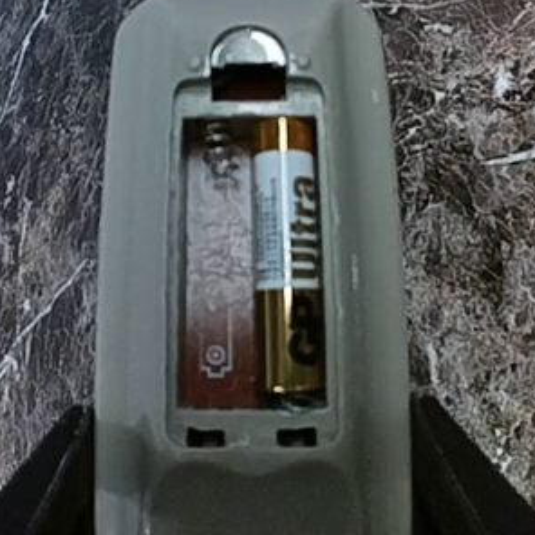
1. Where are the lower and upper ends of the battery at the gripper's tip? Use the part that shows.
(292, 397) and (283, 119)
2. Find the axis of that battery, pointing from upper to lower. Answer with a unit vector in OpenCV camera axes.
x=0.03, y=0.99, z=-0.11
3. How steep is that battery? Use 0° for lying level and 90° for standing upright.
9 degrees
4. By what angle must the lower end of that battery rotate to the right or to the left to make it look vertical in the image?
turn it left by 2 degrees
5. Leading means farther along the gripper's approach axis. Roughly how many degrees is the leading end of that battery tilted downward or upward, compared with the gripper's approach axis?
up by 45 degrees
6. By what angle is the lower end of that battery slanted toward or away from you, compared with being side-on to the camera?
toward by 7 degrees
